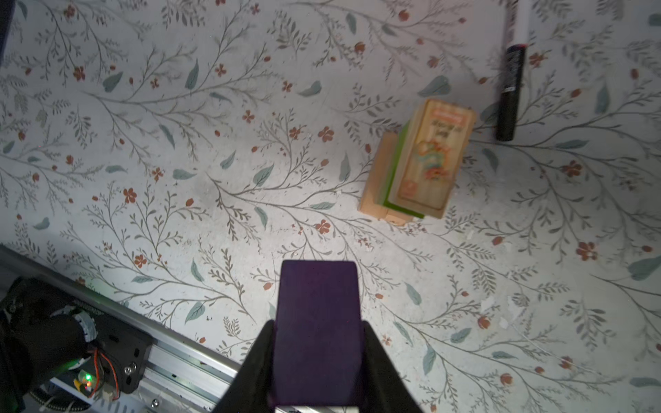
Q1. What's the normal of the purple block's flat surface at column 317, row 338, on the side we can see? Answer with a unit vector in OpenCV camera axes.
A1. (0.05, -0.51, -0.86)

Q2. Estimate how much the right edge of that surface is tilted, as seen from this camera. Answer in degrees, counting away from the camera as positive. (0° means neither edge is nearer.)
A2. 0

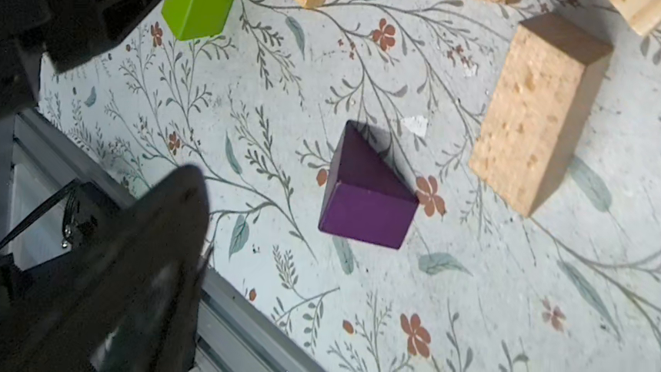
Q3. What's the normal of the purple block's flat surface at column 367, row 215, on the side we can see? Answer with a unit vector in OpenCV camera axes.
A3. (-0.06, 0.68, -0.73)

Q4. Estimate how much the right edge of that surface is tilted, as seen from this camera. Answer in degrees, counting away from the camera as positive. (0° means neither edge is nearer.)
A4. 0

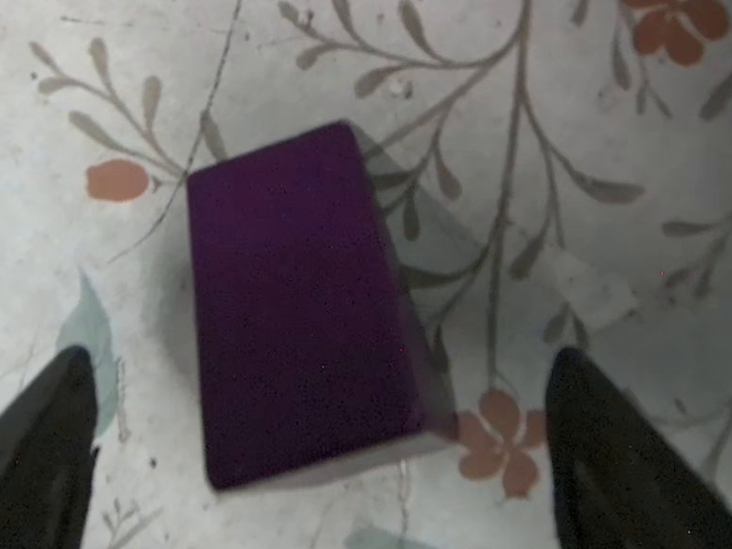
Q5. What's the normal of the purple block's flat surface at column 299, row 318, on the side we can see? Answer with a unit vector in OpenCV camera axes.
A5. (-0.24, -0.24, -0.94)

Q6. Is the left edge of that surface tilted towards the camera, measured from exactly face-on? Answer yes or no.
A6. No

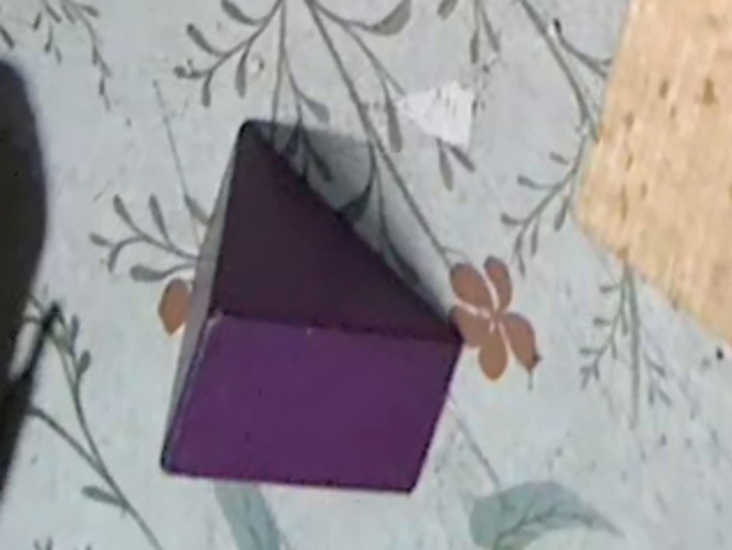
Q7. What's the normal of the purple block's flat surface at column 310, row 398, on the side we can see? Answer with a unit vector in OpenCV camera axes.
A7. (0.05, 0.67, -0.74)

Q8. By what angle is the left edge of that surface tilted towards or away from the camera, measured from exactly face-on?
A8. Towards the camera by 3 degrees

